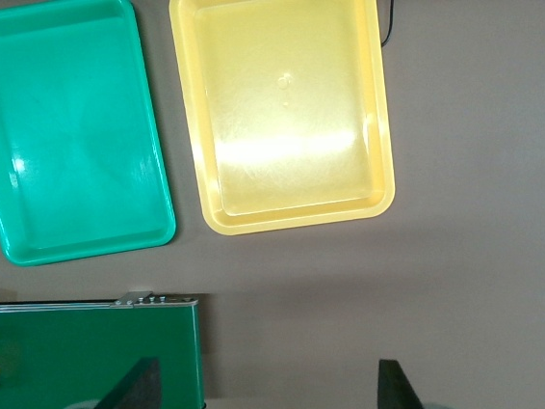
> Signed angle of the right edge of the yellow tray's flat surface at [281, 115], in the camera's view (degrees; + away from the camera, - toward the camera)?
-3
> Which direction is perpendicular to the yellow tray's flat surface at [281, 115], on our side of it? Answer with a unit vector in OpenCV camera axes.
x=-0.08, y=0.07, z=-0.99
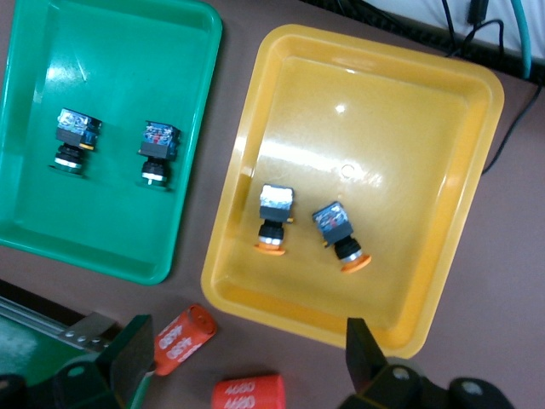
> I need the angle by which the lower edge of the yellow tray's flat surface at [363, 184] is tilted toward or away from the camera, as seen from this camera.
1° away from the camera
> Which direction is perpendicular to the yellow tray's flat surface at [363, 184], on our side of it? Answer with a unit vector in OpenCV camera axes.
x=-0.12, y=0.08, z=-0.99
